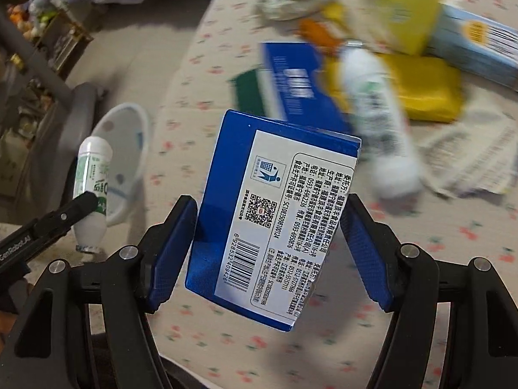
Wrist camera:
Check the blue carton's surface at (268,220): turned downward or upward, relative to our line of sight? down
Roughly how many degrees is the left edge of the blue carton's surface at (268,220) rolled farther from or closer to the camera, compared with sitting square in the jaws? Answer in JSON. {"direction": "farther", "degrees": 16}
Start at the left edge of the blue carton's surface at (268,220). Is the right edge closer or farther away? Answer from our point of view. closer
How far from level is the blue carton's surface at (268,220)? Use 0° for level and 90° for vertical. 17°
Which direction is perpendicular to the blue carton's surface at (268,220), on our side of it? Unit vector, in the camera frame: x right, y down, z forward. [-0.32, 0.11, -0.94]
